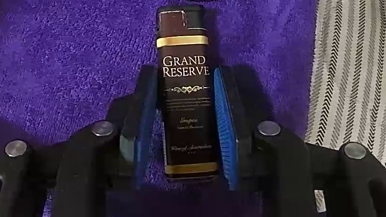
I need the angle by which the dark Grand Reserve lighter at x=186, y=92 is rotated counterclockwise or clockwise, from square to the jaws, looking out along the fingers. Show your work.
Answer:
Ends: upper x=178, y=6; lower x=195, y=178
Axis, lower to upper (right, down, forward): x=-0.10, y=-0.99, z=0.05
Fingers: x=-0.03, y=-0.59, z=0.81
Result: 7 degrees CCW
